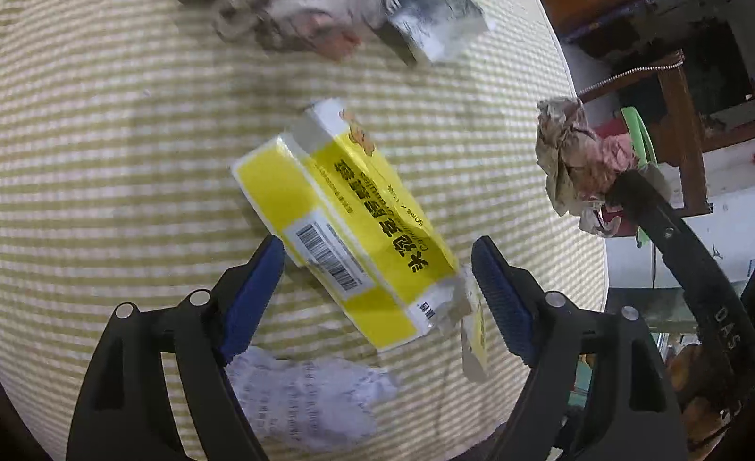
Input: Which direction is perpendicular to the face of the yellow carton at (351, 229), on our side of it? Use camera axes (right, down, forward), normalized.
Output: (0.10, 0.30, -0.95)
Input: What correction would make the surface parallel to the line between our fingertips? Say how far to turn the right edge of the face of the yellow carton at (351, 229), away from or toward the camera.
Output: Turn it toward the camera by 5°
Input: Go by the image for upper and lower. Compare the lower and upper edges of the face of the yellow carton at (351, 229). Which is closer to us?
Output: Upper
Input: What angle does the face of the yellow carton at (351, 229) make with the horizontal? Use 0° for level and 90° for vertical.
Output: 25°
